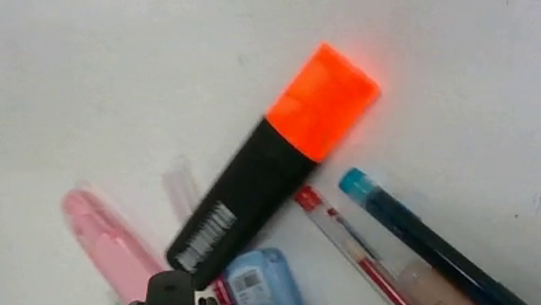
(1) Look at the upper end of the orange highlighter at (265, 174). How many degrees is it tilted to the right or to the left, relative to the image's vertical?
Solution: 39° to the right.
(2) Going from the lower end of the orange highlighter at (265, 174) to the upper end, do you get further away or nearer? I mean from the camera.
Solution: Nearer.
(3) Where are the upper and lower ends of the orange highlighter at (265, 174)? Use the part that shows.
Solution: (354, 63) and (183, 278)
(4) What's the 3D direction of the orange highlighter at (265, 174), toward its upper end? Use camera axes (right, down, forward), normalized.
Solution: x=0.60, y=-0.76, z=-0.25
